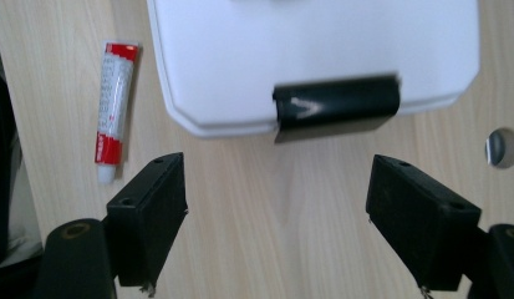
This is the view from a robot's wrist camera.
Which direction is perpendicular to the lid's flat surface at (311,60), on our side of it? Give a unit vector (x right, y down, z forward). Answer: (0.15, 0.06, -0.99)
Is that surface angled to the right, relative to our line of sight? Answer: yep
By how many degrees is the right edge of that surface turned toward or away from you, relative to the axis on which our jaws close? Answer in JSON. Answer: {"direction": "away", "degrees": 7}
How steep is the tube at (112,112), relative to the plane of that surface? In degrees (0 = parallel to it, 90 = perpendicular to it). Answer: 7 degrees
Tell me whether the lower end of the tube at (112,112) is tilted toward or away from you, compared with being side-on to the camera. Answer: toward
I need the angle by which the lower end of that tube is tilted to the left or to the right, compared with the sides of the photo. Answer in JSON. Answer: {"direction": "left", "degrees": 6}
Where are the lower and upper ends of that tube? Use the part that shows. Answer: (105,182) and (120,40)
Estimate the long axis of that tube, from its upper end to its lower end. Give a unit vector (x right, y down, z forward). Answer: (-0.07, 0.99, -0.07)
